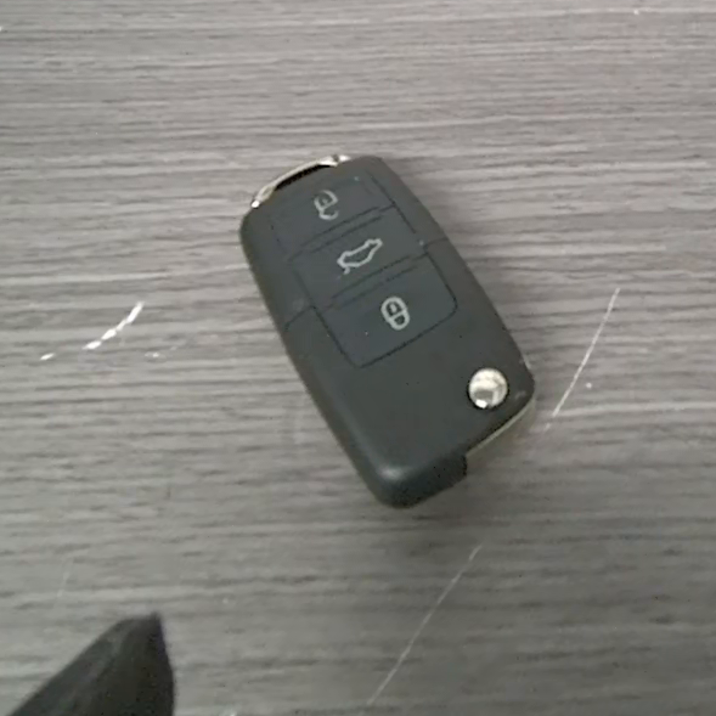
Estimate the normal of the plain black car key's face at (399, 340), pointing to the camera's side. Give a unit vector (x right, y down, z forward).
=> (-0.22, -0.40, -0.89)
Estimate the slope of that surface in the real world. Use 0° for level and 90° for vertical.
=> 1°
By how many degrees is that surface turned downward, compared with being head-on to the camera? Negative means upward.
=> -25
